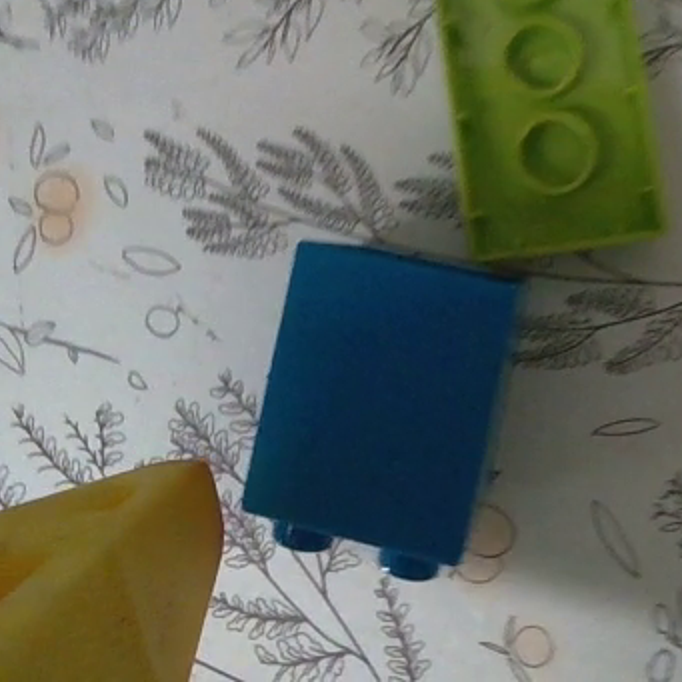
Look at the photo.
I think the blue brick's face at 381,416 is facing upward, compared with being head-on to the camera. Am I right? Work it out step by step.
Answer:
Normal (right, down, forward): x=-0.27, y=0.09, z=-0.96
Result: no
